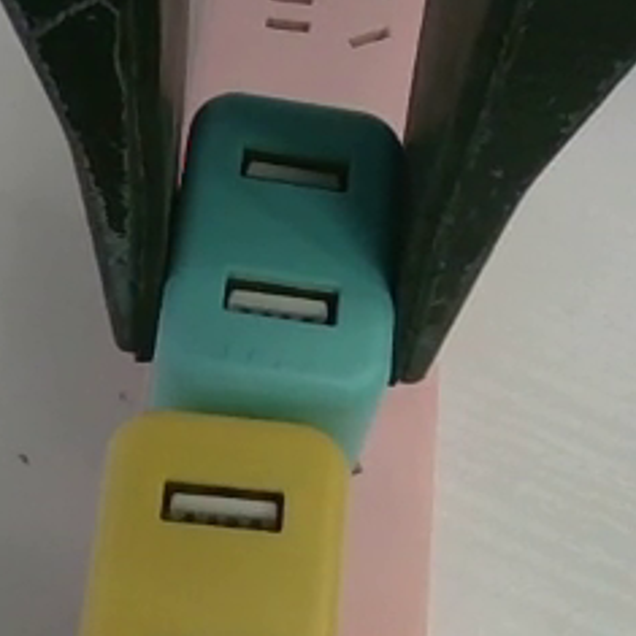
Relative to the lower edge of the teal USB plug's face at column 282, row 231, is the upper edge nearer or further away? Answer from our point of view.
Further away.

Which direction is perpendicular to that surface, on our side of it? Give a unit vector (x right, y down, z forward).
x=0.16, y=-0.48, z=-0.86

